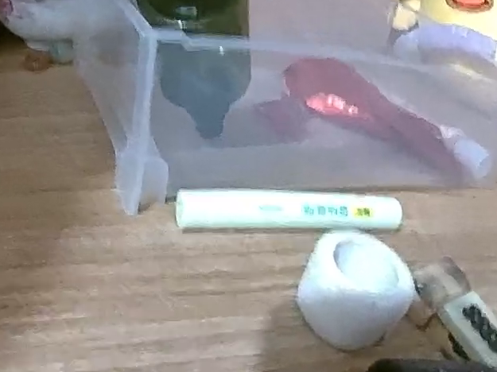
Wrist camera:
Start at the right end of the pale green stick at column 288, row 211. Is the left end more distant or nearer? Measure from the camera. nearer
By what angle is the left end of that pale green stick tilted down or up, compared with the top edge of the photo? up by 2°
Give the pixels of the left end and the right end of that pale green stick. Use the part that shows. column 173, row 209 and column 402, row 216
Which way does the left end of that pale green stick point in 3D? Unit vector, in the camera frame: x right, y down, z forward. (-0.94, -0.02, -0.35)
